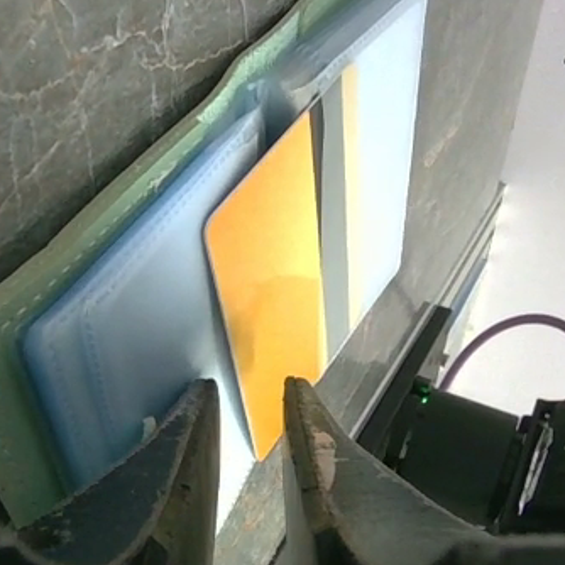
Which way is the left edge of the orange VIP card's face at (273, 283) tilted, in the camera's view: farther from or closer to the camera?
Closer
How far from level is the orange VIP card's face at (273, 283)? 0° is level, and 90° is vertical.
4°
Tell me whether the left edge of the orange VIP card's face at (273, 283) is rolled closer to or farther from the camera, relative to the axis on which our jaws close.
Closer
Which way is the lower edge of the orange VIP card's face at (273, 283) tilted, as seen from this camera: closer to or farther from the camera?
Farther
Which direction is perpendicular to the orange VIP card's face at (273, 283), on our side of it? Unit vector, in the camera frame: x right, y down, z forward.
x=0.87, y=0.29, z=-0.40
